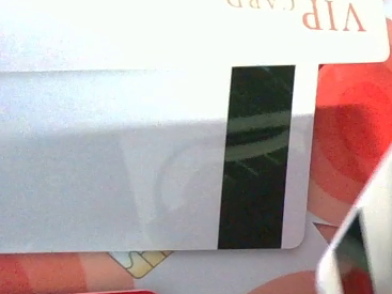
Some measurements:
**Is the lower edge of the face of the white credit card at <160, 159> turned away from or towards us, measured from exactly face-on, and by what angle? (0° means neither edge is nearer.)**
0°.

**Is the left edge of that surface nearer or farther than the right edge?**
Nearer.

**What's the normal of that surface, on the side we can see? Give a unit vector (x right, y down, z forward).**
x=0.34, y=-0.03, z=-0.94

